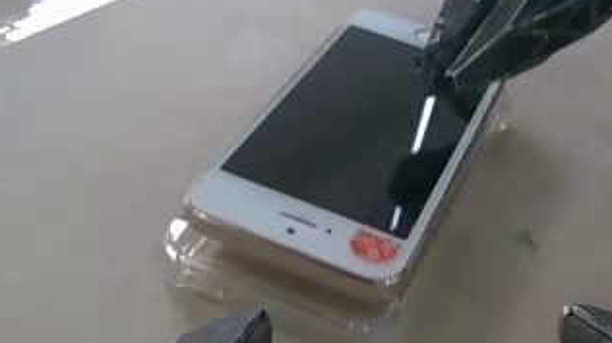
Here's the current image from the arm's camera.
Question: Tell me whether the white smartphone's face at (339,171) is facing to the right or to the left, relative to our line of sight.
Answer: Right.

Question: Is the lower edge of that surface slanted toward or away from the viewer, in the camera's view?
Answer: Toward.

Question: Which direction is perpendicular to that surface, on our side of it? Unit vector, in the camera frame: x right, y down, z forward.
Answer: [0.09, -0.76, -0.65]

